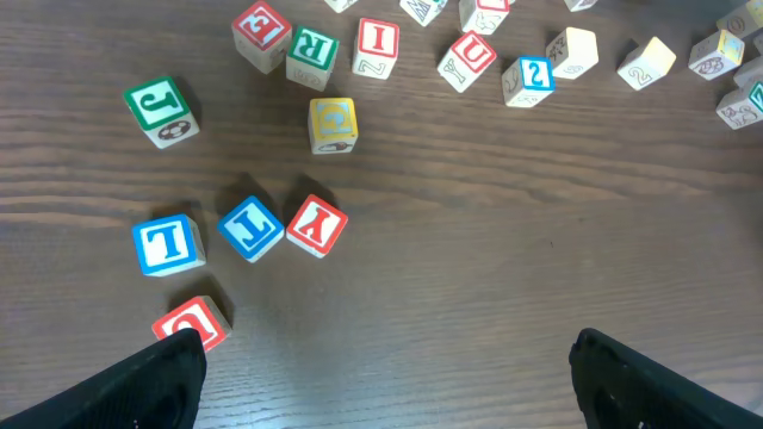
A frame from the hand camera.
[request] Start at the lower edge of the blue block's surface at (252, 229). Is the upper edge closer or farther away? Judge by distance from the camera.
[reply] farther away
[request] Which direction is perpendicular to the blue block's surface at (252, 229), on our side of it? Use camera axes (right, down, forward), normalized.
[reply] [0.23, -0.20, -0.95]
